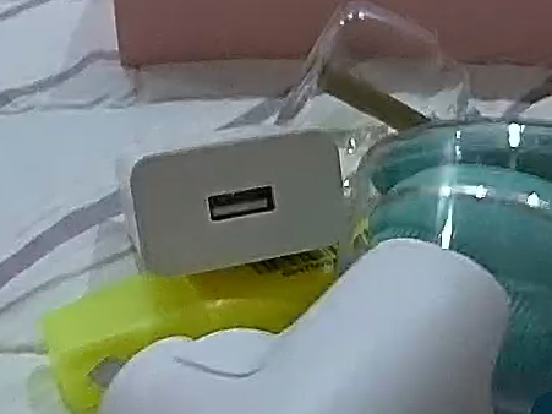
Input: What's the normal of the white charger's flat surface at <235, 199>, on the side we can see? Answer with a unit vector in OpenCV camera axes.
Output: x=0.08, y=0.01, z=-1.00
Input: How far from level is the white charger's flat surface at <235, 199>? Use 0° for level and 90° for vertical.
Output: 54 degrees
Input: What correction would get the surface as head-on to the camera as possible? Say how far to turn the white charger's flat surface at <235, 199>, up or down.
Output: 0 degrees
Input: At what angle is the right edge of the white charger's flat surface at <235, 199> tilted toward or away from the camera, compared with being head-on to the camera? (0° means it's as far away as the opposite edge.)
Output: 2 degrees away
